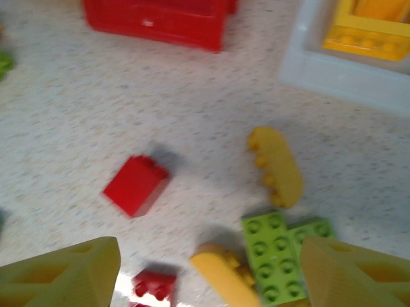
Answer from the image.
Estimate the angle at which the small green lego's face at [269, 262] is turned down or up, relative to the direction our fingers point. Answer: 35 degrees up.
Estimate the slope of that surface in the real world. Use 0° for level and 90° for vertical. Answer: 2 degrees.
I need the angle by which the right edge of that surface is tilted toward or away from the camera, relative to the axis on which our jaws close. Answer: 7 degrees toward.
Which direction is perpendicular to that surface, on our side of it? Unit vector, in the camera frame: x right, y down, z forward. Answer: x=-0.13, y=-0.16, z=-0.98
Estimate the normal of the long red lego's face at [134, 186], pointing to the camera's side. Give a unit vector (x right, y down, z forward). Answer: x=-0.12, y=-0.15, z=-0.98
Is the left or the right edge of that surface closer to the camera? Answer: Right.
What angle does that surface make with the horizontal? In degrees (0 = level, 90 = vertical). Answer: 1 degree.
